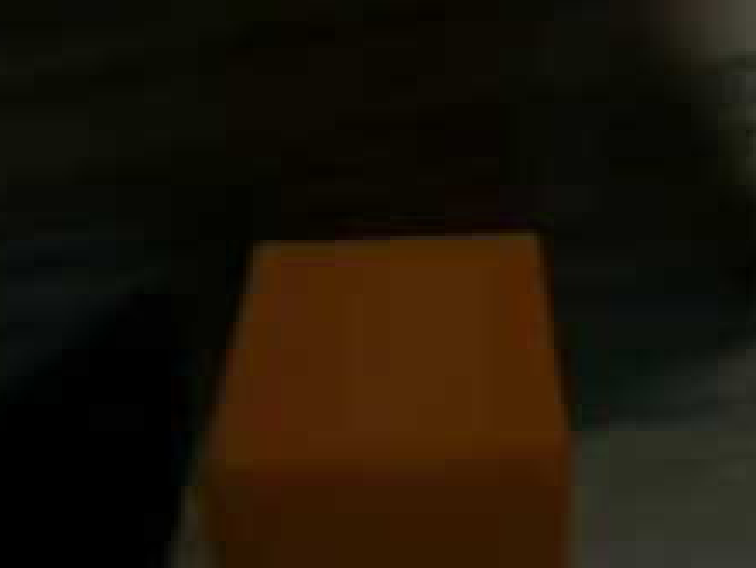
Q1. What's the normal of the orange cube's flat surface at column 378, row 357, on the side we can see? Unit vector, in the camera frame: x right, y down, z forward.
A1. x=-0.10, y=-0.74, z=-0.67

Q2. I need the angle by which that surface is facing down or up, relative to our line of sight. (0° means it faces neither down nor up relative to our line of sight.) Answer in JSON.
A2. {"direction": "up", "degrees": 44}

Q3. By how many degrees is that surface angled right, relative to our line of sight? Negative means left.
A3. -8

